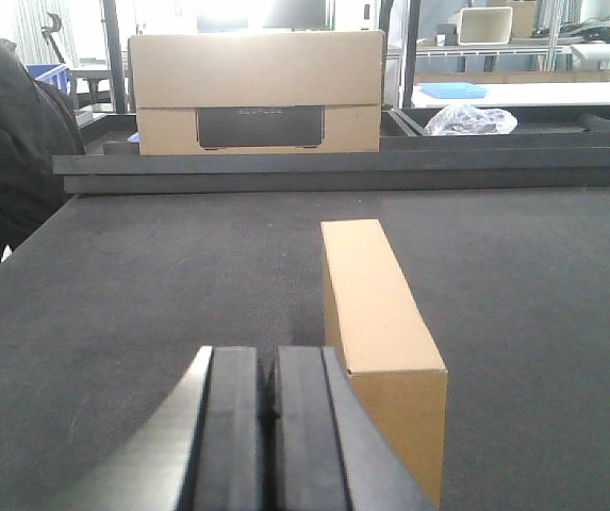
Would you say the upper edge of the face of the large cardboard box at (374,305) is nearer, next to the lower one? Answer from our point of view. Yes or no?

No.

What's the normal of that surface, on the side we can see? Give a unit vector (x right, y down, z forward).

(-0.04, -0.91, -0.42)

